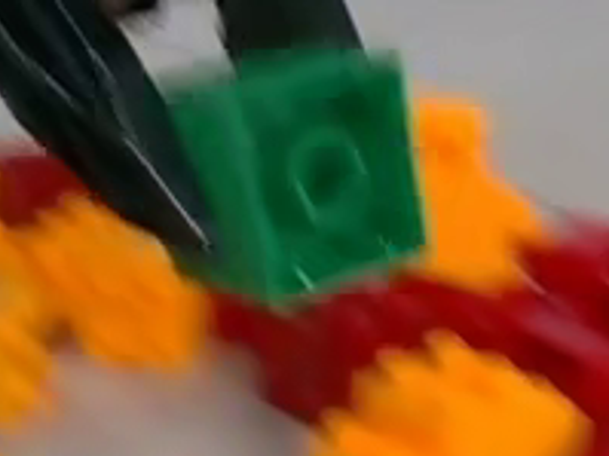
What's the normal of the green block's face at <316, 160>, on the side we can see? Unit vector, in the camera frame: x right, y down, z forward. (0.36, 0.05, -0.93)
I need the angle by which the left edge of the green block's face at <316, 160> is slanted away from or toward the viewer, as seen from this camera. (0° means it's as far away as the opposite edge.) toward by 22 deg
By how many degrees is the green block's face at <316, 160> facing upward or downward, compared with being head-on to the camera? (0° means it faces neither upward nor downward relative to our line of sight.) down by 1 deg
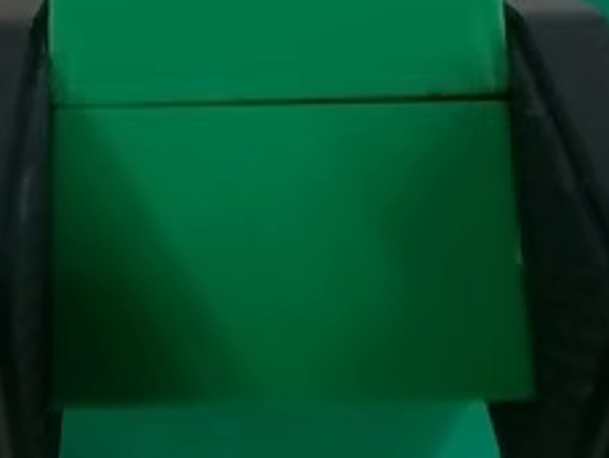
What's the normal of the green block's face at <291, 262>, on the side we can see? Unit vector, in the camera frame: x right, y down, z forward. (0.08, 0.07, -0.99)
